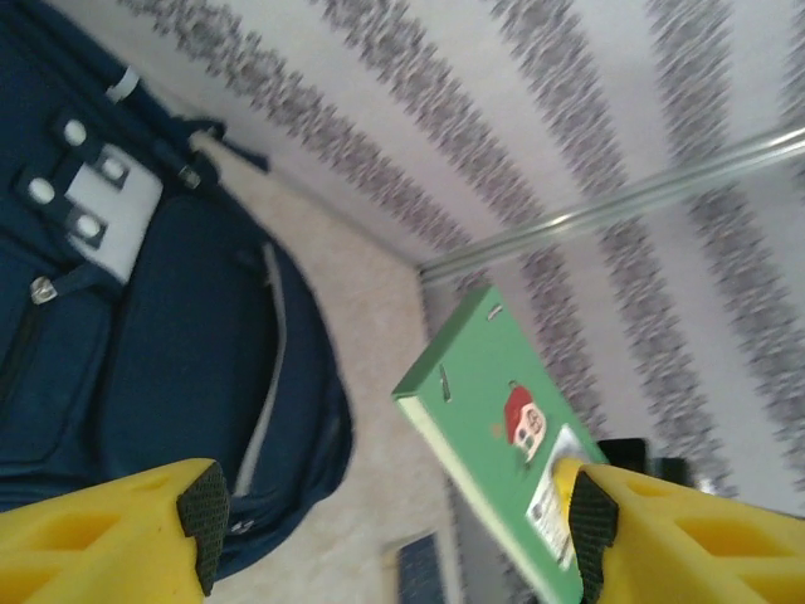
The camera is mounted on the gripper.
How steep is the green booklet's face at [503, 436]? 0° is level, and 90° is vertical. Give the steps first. Normal (right, down, forward): x=0.65, y=-0.24, z=-0.73
Up: x=0.83, y=-0.36, z=-0.43
Result: 21°
